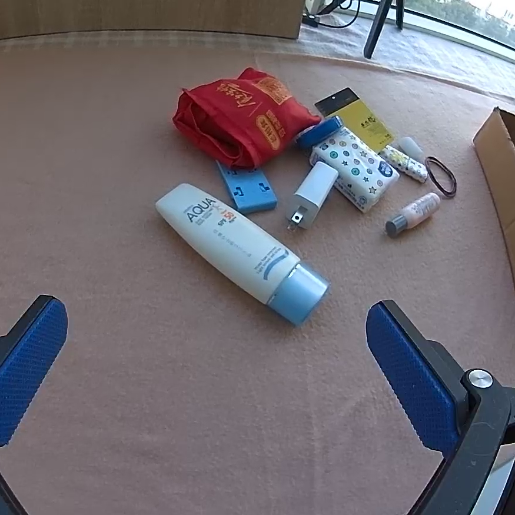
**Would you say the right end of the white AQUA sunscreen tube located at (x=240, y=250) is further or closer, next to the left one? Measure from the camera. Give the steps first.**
Ends: right (x=313, y=311); left (x=167, y=188)
Axis, left to right (right, down, forward): [0.75, 0.63, -0.19]
Result: closer

